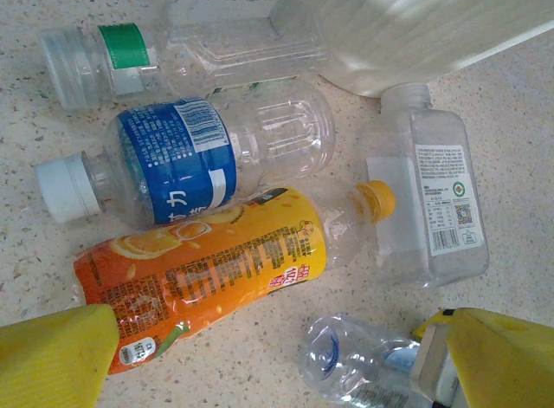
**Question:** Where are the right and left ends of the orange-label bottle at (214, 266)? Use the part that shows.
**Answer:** (319, 218) and (91, 322)

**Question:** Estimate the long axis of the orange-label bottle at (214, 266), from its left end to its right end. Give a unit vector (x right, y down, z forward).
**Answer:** x=0.81, y=-0.32, z=0.49

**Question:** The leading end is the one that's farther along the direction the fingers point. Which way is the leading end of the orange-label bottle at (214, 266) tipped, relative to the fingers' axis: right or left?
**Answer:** Right

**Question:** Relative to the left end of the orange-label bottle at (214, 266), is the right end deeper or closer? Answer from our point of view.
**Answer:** Deeper

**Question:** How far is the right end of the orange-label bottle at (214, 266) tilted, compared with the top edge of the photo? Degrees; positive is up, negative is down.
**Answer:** 25

